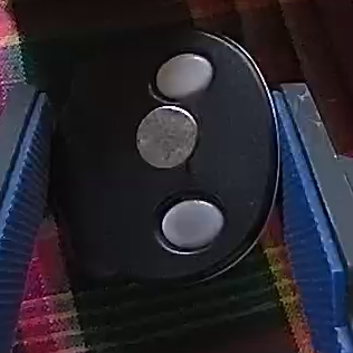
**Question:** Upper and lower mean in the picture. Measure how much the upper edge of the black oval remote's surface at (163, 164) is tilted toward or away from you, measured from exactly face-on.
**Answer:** Away by 12°

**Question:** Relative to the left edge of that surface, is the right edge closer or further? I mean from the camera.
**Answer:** Closer

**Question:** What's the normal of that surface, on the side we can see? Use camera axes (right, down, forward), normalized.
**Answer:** [-0.18, -0.19, -0.97]

